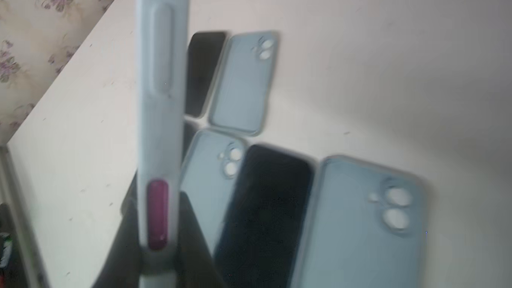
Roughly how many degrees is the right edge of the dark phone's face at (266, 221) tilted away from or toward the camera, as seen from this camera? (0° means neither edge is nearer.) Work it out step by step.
Normal (right, down, forward): (-0.27, -0.30, -0.91)
Result: 14° toward.
